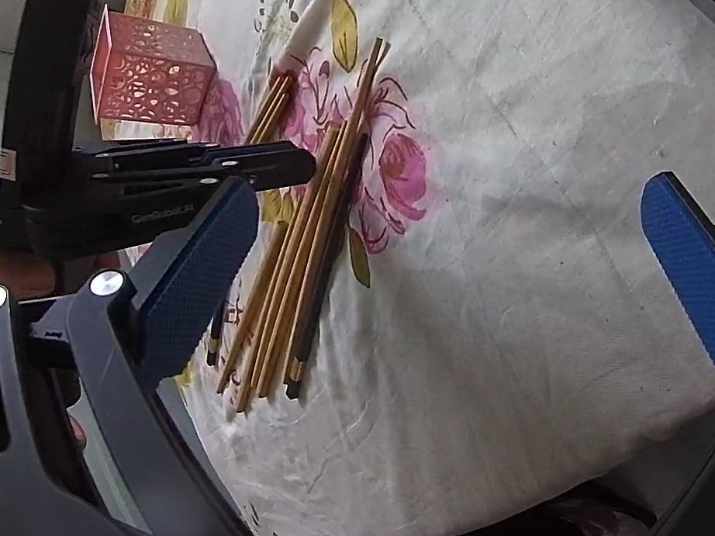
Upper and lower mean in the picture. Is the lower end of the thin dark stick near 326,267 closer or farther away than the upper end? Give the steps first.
Ends: lower 289,398; upper 367,134
Axis, upper to lower (right, down, forward): x=-0.27, y=0.82, z=0.51
Result: farther away
